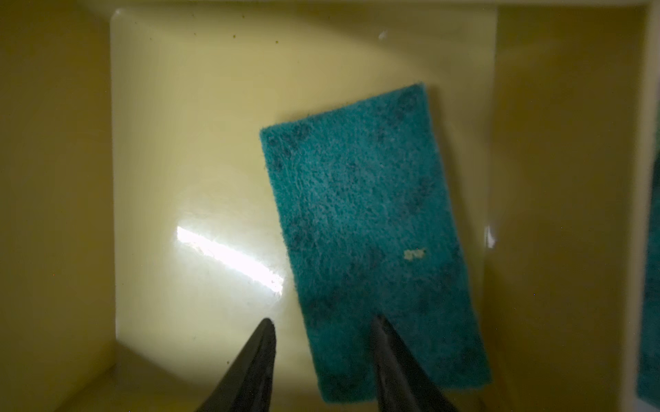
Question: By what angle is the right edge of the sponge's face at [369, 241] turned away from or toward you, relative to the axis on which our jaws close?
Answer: 4° toward

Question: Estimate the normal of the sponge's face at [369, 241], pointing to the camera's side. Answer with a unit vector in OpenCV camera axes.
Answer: [-0.04, 0.05, -1.00]

